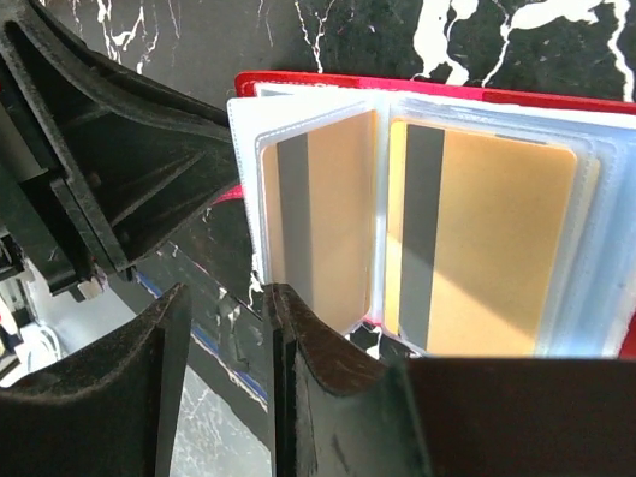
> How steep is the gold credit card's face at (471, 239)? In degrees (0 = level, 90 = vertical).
3 degrees.
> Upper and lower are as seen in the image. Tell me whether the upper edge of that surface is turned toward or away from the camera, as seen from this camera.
Toward.
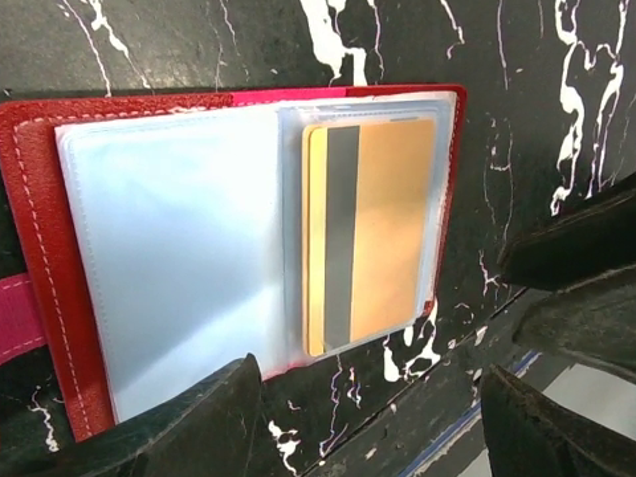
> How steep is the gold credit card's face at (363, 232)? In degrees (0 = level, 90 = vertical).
1 degree.
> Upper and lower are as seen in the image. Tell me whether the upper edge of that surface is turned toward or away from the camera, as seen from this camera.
Toward.
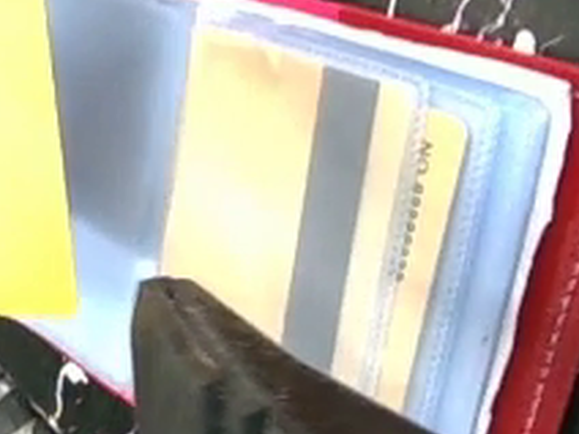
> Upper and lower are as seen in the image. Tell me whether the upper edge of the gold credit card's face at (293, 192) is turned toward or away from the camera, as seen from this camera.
Toward.
